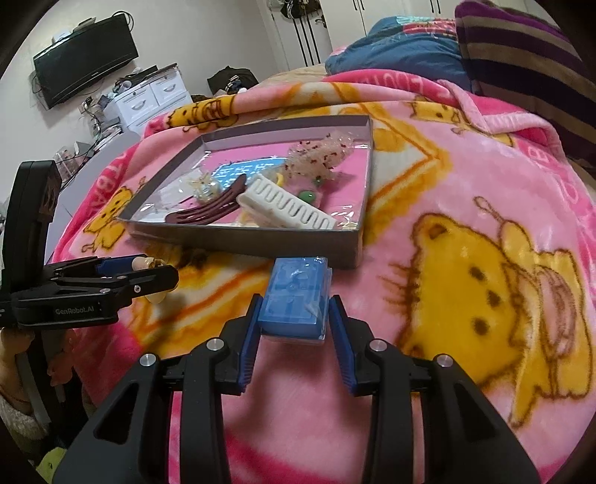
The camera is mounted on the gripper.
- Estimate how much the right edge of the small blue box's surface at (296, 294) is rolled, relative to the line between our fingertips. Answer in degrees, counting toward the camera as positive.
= 10
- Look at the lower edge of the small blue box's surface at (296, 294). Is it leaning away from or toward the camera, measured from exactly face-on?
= toward
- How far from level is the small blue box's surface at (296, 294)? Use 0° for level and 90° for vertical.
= 4°
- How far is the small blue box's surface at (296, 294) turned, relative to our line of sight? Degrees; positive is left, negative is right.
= 12
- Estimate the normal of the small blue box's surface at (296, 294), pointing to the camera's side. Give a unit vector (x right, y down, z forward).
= [-0.17, -0.69, -0.70]
